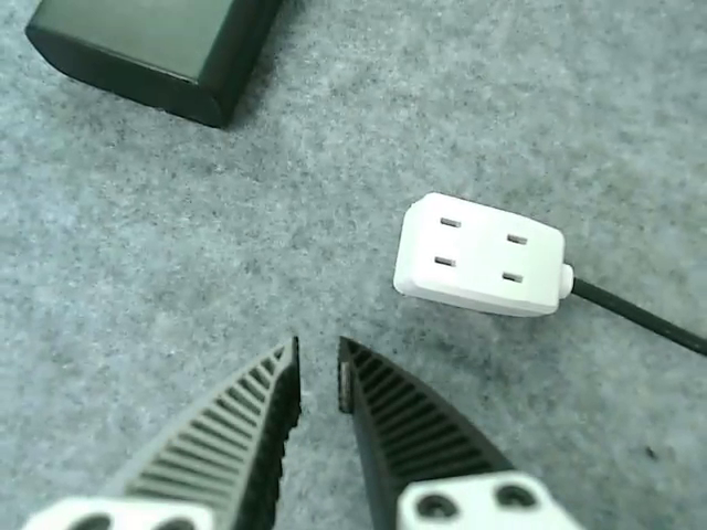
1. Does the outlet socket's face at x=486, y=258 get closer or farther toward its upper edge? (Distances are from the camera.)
farther
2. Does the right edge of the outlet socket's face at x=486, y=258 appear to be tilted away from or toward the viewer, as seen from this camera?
away
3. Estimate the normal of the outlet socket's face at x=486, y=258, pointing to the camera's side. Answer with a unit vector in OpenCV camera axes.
x=0.20, y=-0.14, z=-0.97
